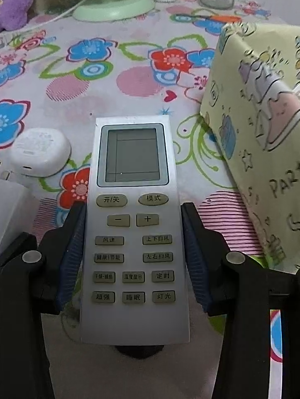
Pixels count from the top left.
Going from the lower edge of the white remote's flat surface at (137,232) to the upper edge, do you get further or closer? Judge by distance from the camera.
Further
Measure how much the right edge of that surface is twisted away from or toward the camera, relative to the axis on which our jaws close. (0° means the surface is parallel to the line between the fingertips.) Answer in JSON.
{"direction": "toward", "degrees": 5}
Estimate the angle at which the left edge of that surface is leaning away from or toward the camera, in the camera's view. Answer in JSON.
{"direction": "away", "degrees": 4}
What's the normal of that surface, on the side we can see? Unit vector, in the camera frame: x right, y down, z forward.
(-0.02, -0.44, -0.90)
